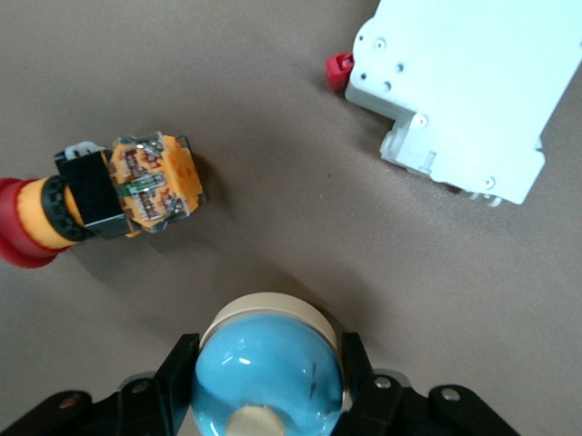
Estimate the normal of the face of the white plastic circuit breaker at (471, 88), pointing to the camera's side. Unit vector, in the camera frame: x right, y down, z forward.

(-0.10, 0.20, -0.97)

